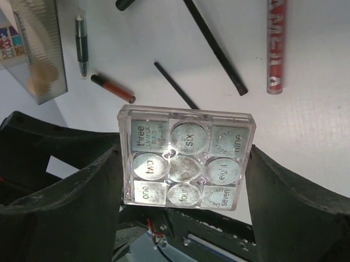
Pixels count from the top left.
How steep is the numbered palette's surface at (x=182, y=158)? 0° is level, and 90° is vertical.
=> 42°
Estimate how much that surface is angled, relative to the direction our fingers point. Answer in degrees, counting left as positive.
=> 2
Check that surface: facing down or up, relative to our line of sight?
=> Down
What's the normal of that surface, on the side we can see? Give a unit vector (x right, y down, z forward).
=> [-0.07, 0.45, -0.89]
